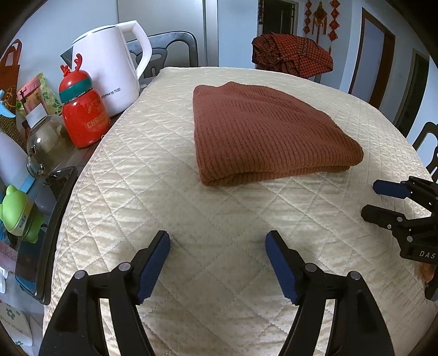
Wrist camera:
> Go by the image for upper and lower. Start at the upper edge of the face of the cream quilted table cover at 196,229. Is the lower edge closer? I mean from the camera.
Yep
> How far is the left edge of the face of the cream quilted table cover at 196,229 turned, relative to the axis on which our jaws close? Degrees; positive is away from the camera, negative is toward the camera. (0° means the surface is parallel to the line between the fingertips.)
1
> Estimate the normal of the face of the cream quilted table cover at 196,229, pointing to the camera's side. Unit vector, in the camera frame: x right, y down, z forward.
x=0.00, y=-0.67, z=-0.74
